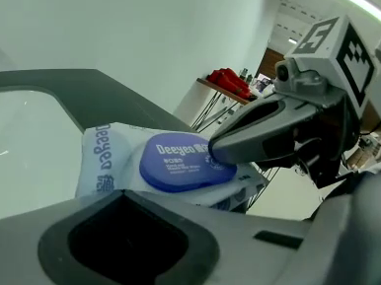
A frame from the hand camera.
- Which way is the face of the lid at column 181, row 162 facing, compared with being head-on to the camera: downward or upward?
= Up
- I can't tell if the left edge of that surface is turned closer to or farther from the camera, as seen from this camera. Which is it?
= Closer
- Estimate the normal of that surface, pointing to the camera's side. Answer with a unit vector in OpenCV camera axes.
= x=0.42, y=-0.69, z=-0.59
